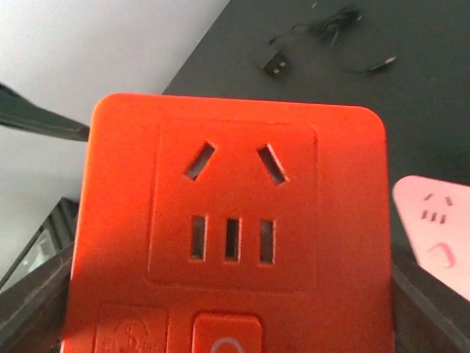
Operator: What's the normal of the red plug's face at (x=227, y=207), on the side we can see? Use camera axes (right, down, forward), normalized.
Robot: [0.02, -0.08, -1.00]
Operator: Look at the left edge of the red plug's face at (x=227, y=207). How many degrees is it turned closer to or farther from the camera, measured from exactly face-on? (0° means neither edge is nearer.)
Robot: 0 deg
